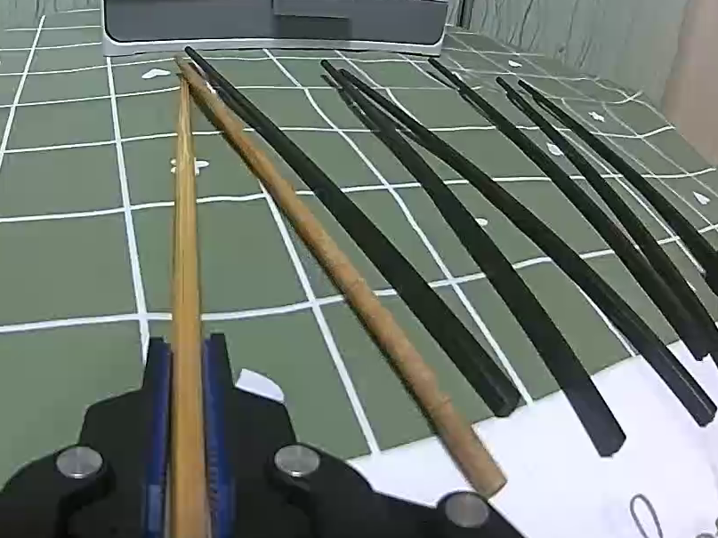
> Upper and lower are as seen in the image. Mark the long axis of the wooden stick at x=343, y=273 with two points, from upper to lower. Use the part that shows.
x=175, y=61 and x=495, y=493
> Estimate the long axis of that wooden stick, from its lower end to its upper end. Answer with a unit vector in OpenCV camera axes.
x=-0.51, y=-0.64, z=0.57
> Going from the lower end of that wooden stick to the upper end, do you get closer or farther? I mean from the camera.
Farther
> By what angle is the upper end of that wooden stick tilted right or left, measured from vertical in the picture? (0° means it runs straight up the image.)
36 degrees left
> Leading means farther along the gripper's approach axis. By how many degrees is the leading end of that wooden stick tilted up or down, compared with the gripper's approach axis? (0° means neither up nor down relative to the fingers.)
23 degrees up
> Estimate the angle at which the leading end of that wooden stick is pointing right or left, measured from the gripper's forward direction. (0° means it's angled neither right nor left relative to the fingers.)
18 degrees left
